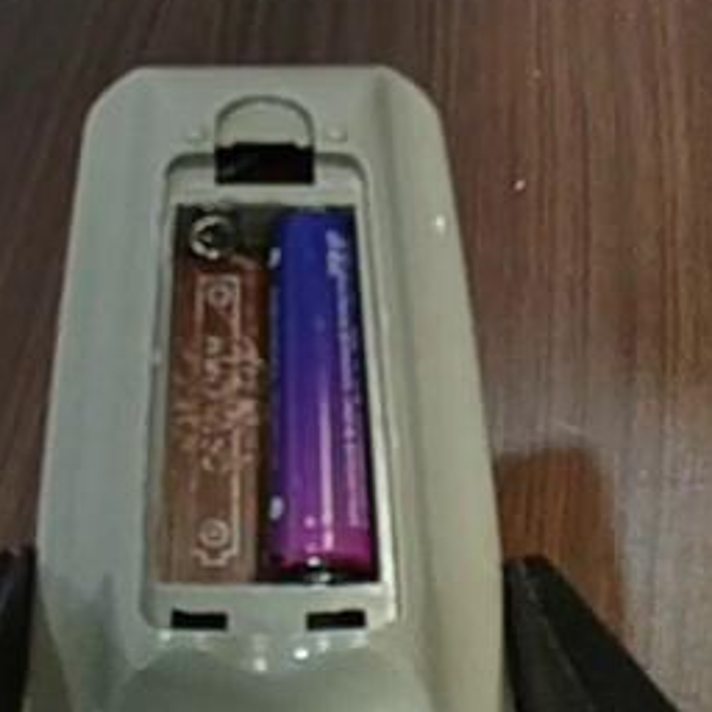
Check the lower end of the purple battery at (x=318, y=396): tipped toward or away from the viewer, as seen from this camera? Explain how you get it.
Ends: lower (x=322, y=581); upper (x=312, y=211)
Axis, upper to lower (right, down, forward): x=0.05, y=0.89, z=-0.45
Result: toward

